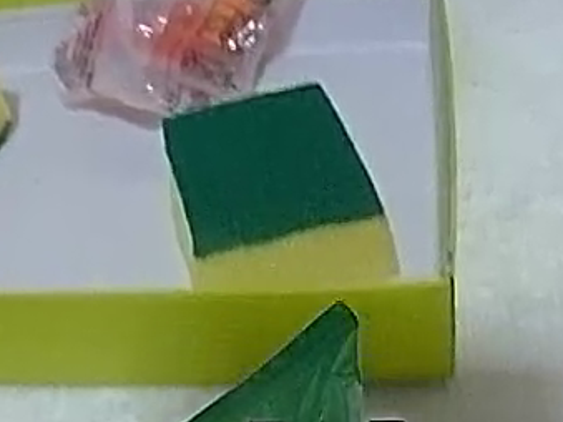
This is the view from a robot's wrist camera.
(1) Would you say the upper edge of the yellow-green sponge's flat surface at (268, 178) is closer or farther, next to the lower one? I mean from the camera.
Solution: farther
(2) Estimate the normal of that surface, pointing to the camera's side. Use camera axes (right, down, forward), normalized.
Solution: (-0.13, -0.70, -0.70)
